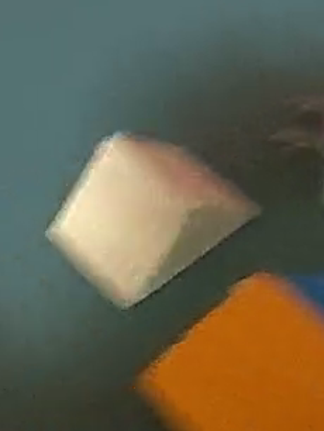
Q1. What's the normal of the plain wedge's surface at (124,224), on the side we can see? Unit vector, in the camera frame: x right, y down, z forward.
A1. [-0.54, -0.09, -0.83]

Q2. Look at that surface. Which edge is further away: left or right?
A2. the left edge

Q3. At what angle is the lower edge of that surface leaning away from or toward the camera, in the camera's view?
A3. toward the camera by 6°

